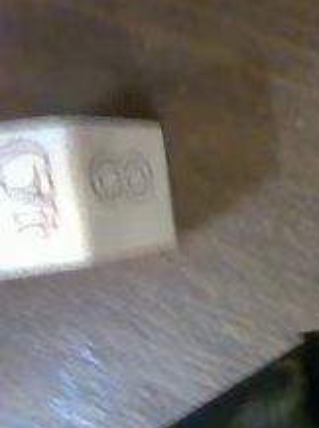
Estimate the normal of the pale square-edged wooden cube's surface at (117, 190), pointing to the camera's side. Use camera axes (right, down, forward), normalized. (0.84, -0.12, -0.53)
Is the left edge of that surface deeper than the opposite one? nope
